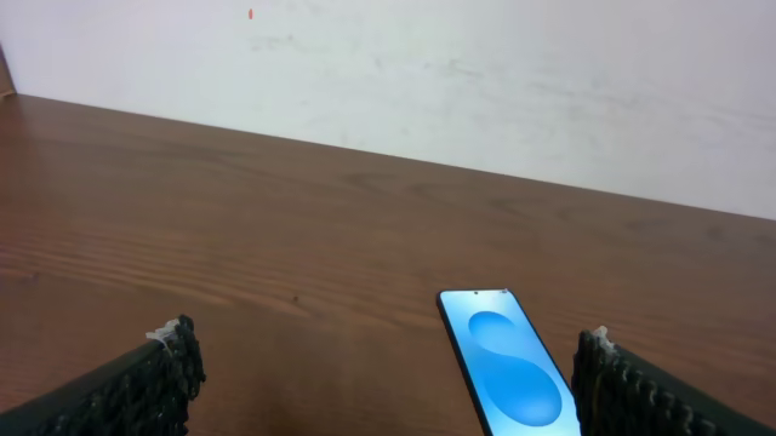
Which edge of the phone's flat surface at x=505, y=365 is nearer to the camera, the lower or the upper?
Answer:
the lower edge
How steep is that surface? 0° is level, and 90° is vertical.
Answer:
2°
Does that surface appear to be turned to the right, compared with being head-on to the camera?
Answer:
yes
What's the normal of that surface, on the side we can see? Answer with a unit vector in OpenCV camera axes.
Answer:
x=0.13, y=-0.83, z=-0.54
